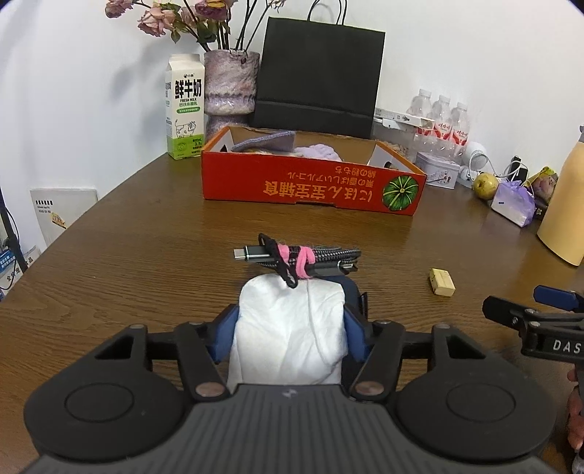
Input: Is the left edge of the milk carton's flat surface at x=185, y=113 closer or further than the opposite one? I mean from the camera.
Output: Closer
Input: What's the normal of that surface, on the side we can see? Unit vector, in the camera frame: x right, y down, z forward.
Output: x=0.58, y=0.46, z=-0.67
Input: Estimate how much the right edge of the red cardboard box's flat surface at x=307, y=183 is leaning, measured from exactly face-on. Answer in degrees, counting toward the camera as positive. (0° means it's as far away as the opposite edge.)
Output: -6
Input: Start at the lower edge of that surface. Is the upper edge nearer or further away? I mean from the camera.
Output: Nearer
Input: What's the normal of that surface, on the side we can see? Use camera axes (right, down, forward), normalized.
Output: x=0.05, y=0.57, z=-0.82
